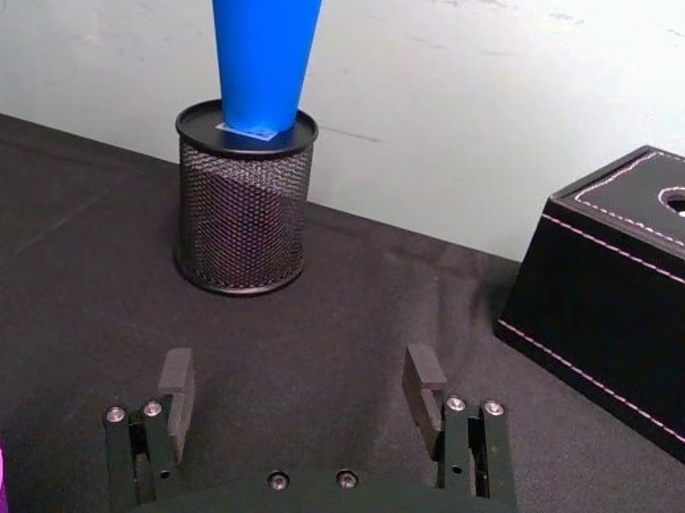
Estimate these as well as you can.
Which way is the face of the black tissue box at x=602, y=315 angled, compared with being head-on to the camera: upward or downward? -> Downward
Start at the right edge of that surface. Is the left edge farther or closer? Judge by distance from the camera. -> Farther
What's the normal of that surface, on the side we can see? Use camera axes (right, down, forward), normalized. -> [-0.71, 0.34, -0.61]
